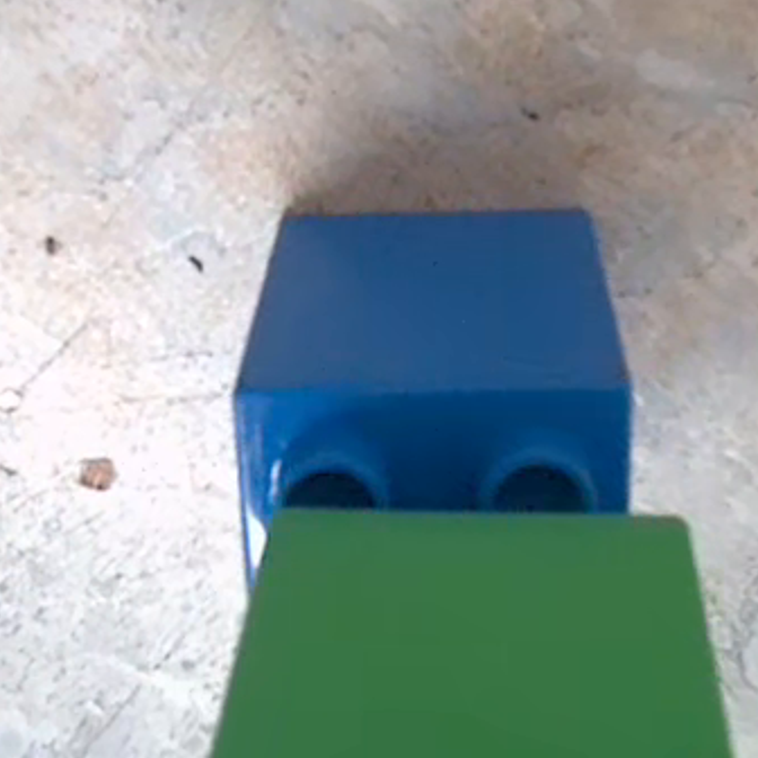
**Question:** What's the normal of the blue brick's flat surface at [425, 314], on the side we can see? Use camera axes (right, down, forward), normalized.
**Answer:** [-0.06, -0.89, -0.45]

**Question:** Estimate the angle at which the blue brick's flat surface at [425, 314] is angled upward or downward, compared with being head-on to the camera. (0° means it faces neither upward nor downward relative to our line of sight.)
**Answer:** 65 degrees upward

